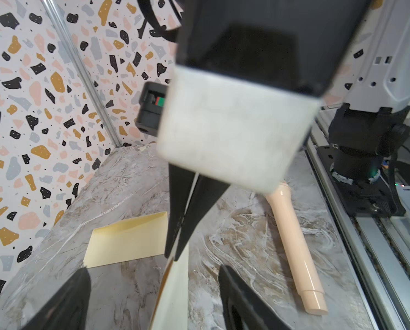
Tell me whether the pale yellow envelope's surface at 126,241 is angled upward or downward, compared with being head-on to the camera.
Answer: Up.
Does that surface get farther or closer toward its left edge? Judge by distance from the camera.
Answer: Farther.
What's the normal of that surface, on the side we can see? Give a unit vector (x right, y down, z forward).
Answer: x=-0.16, y=-0.78, z=-0.60
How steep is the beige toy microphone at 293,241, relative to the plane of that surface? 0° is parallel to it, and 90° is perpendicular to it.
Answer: 0°.
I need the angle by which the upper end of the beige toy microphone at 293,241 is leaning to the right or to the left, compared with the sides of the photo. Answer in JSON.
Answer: {"direction": "left", "degrees": 19}
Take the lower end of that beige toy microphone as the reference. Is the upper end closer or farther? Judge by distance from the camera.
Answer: Farther.
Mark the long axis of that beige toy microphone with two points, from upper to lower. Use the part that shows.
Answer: 274,184 and 318,314
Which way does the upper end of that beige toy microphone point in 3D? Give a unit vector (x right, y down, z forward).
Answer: x=0.02, y=-0.62, z=0.79
